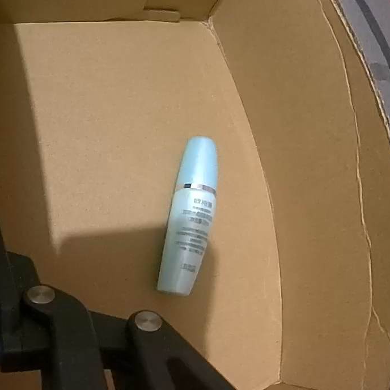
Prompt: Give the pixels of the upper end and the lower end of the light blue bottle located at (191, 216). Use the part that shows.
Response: (202, 136) and (172, 294)

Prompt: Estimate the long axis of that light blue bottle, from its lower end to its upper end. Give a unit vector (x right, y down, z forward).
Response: x=0.15, y=-0.95, z=0.26

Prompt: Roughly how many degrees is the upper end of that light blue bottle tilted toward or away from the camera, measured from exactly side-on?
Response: 12° away

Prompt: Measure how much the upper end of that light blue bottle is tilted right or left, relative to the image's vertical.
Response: 11° right

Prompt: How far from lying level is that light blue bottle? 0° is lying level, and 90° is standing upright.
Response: 4°

